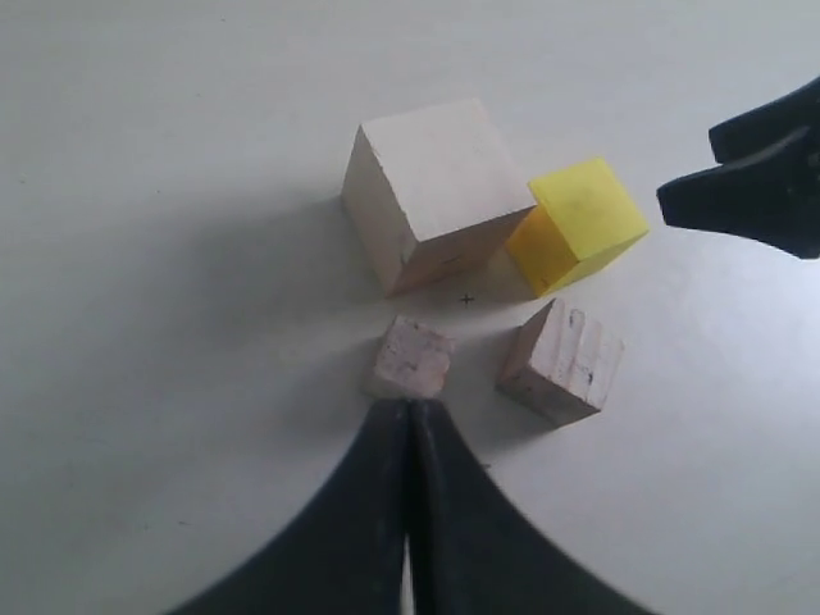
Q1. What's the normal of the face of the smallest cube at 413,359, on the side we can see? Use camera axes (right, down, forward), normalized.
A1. x=0.23, y=-0.34, z=-0.91

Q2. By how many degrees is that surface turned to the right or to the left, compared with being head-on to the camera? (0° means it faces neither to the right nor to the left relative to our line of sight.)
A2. 14 deg right.

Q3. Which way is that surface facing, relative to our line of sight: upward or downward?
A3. Up.

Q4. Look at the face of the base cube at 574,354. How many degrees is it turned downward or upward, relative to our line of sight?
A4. 21 deg up.

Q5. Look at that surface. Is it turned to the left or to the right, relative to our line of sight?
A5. Right.

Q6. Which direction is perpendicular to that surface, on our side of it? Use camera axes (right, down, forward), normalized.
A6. x=0.26, y=-0.37, z=-0.89

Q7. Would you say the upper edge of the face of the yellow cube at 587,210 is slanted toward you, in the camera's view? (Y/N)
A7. N

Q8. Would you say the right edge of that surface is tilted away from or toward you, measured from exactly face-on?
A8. Away.

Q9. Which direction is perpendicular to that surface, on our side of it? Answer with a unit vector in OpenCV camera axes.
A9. x=0.24, y=-0.36, z=-0.90

